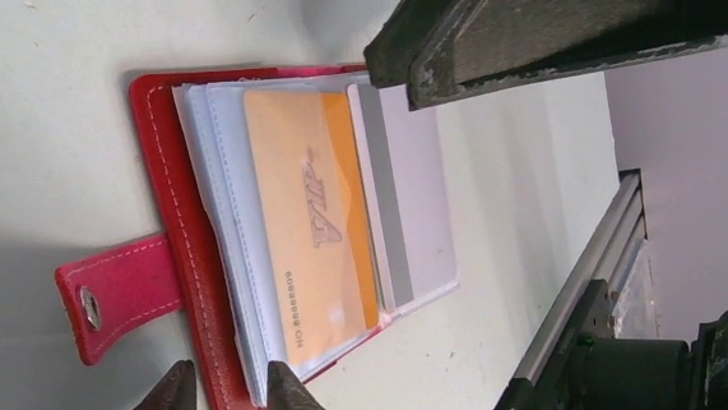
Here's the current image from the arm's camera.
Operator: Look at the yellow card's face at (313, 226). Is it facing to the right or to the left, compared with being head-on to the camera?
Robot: Right
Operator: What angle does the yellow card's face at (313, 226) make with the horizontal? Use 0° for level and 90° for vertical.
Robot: 1 degree
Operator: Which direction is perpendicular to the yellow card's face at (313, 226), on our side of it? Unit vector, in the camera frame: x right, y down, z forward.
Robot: (0.82, -0.13, -0.55)
